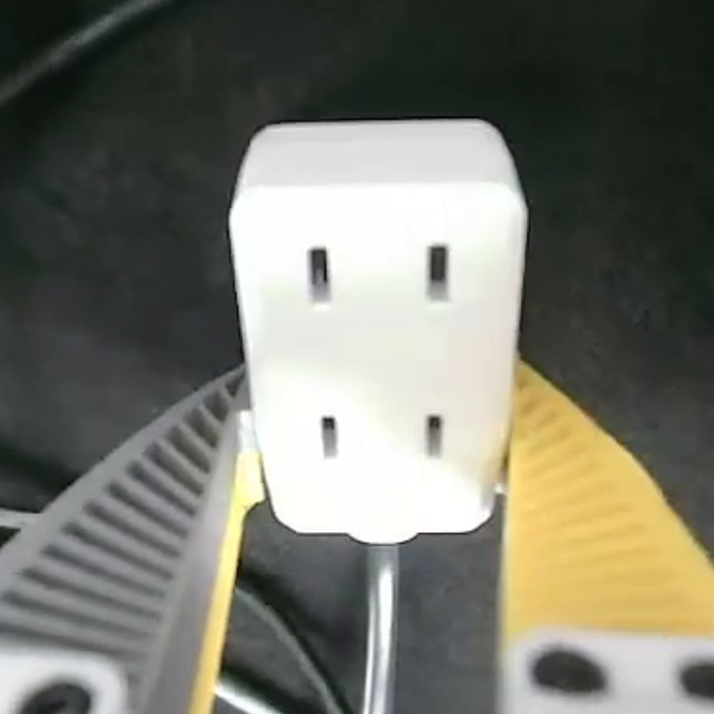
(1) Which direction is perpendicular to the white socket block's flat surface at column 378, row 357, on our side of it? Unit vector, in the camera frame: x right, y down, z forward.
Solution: x=0.00, y=0.61, z=-0.79
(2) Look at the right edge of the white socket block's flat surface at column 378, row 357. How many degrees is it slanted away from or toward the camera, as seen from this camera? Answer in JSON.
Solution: {"direction": "away", "degrees": 1}
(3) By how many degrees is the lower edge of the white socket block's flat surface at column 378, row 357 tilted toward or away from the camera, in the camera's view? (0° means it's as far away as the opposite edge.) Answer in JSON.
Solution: {"direction": "away", "degrees": 37}
